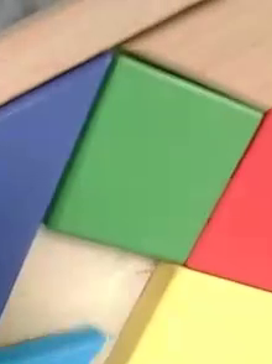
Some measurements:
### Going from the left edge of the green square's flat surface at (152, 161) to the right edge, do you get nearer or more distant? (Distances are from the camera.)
more distant

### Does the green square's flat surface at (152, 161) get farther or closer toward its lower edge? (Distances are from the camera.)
farther

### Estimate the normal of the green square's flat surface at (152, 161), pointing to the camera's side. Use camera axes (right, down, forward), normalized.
(0.44, 0.29, -0.85)

